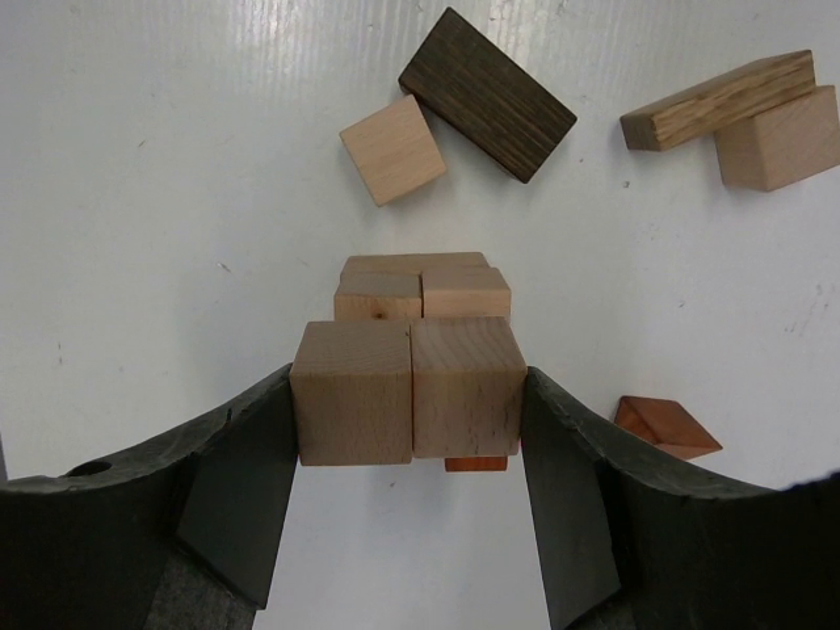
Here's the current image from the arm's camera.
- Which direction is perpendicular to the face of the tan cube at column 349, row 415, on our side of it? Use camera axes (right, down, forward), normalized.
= [0.04, 0.40, -0.91]
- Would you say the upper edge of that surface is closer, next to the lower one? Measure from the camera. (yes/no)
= yes
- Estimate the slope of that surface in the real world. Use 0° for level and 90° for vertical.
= 4°
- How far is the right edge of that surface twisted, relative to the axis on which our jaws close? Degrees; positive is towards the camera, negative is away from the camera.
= -4
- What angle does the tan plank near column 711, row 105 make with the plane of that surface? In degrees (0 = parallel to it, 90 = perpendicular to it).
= 1°
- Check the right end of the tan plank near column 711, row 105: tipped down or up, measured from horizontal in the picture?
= up
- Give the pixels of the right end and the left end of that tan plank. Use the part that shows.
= column 813, row 62 and column 626, row 141
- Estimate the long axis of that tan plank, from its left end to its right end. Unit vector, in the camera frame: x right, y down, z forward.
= [0.92, -0.37, -0.14]
